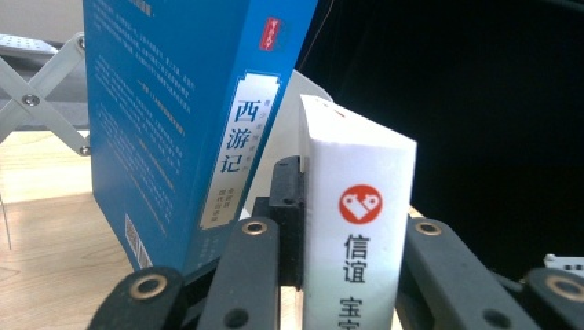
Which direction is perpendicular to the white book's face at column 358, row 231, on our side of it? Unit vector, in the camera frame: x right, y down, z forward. x=-0.05, y=0.21, z=-0.98
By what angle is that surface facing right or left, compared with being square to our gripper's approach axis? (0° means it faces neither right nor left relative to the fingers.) 2 degrees left
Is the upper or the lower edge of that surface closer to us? upper
